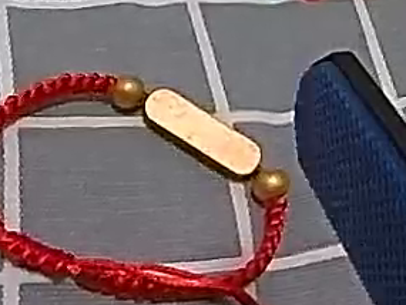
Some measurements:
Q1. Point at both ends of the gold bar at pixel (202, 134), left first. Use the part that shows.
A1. (146, 99) and (258, 169)

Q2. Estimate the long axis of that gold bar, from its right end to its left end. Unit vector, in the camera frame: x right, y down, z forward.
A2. (-0.84, -0.54, 0.04)

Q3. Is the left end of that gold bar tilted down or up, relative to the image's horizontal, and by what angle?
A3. 32° up

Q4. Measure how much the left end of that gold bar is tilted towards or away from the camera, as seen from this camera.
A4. 3° away

